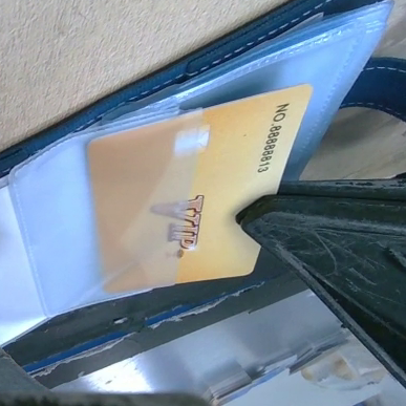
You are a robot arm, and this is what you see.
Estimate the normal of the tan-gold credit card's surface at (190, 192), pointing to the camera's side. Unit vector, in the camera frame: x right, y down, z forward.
(0.42, 0.71, -0.56)
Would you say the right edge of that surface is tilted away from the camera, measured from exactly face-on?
Yep
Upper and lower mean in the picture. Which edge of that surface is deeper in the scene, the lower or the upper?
Lower
